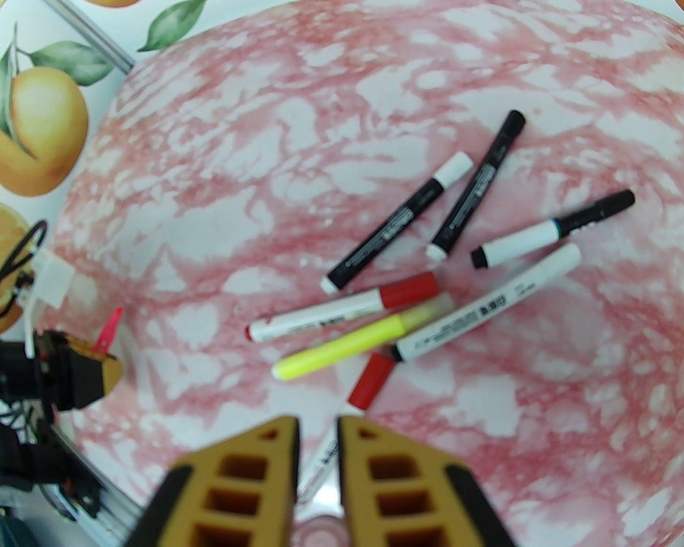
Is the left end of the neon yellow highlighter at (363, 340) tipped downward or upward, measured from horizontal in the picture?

down

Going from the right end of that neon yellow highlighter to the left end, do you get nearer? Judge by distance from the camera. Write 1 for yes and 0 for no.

0

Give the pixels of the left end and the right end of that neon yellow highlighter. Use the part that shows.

(272, 375) and (451, 300)

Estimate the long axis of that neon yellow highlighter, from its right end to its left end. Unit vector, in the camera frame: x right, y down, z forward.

x=-0.89, y=0.42, z=0.19

